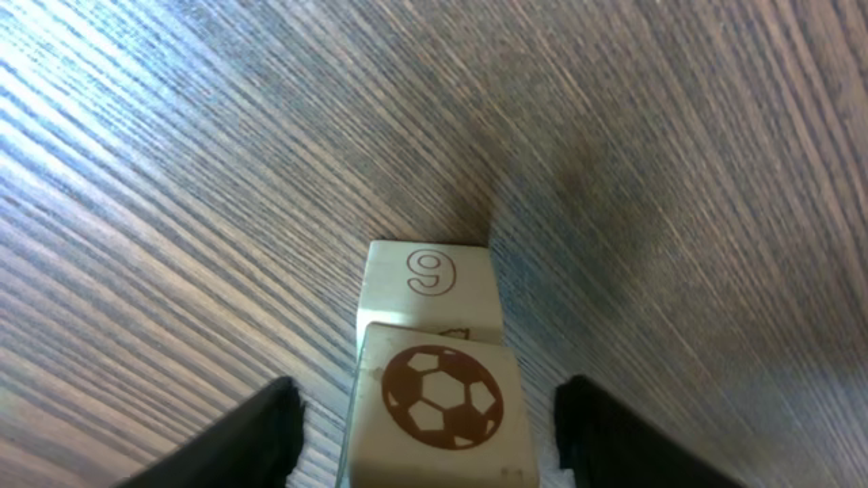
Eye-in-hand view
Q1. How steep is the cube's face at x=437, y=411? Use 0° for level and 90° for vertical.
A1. 87 degrees

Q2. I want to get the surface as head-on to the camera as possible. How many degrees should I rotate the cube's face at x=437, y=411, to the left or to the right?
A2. Turn it 6 degrees left

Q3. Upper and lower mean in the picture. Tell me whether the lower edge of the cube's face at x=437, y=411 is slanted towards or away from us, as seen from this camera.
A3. Towards

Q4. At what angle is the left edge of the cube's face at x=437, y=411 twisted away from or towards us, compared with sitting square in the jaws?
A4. 4 degrees towards

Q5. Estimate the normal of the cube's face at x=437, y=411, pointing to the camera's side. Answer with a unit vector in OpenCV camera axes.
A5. [0.08, -0.81, -0.58]

